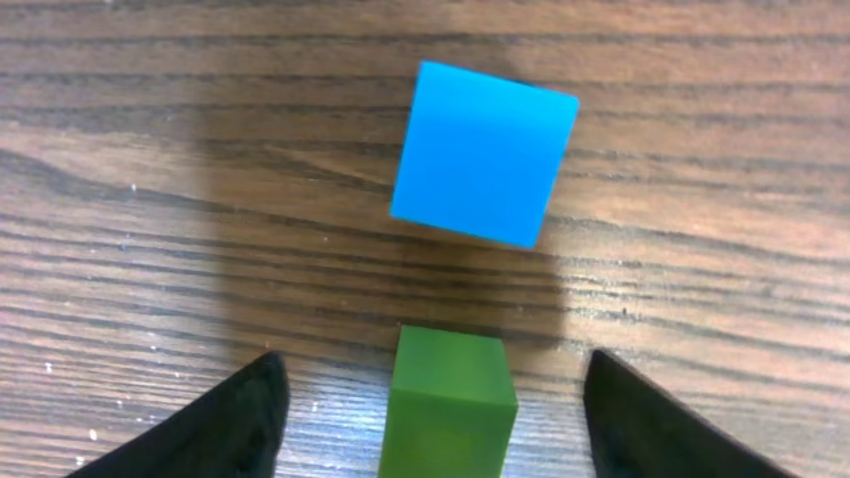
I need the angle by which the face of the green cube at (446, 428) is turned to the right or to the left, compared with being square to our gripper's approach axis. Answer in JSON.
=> {"direction": "left", "degrees": 1}
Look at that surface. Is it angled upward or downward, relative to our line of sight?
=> down
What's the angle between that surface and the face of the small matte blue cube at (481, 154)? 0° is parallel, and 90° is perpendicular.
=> 0°
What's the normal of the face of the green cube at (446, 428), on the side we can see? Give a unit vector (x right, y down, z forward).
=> [-0.03, 0.28, -0.96]
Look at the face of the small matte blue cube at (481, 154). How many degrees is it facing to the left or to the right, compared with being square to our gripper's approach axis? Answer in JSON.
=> {"direction": "left", "degrees": 1}
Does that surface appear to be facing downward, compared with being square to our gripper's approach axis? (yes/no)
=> no
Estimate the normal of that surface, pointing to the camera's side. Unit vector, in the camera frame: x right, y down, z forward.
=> [-0.03, 0.27, -0.96]
